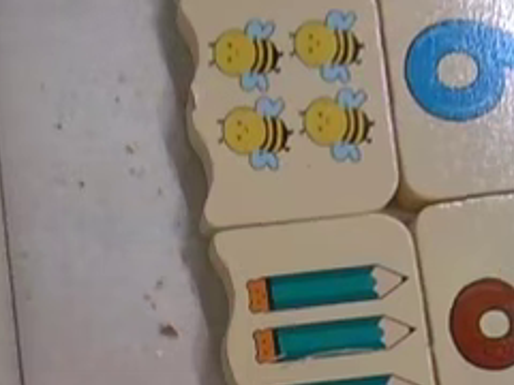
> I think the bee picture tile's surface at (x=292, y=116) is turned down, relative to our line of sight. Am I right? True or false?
False
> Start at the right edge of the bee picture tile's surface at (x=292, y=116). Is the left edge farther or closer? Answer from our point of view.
Closer
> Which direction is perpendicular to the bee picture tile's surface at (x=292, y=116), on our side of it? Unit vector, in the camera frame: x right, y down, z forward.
x=0.20, y=-0.43, z=-0.88
